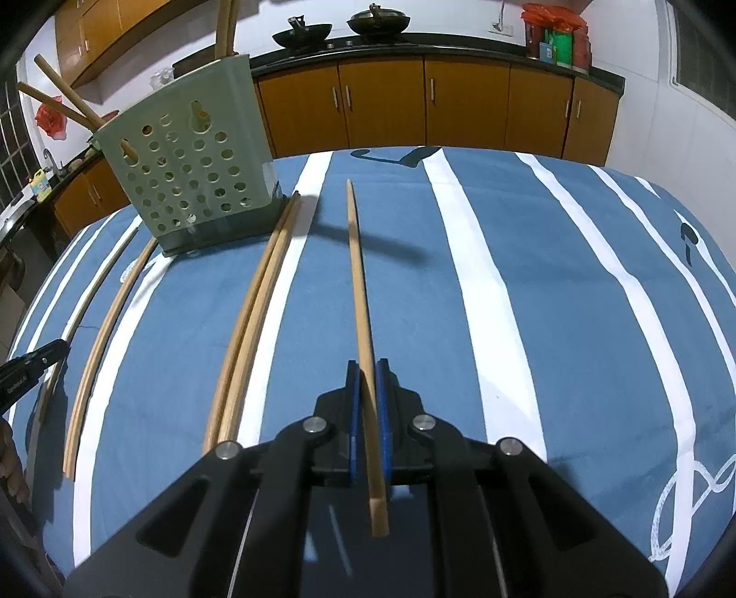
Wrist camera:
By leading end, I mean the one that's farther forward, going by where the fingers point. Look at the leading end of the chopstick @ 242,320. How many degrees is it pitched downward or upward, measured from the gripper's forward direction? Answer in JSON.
{"direction": "up", "degrees": 37}

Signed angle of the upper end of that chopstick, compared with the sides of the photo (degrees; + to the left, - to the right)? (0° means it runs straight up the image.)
-18

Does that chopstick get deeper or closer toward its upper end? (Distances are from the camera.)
deeper

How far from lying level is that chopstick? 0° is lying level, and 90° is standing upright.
1°

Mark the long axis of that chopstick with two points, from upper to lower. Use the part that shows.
295,191 and 207,455

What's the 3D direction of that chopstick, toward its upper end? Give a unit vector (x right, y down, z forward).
x=0.05, y=-0.78, z=0.62

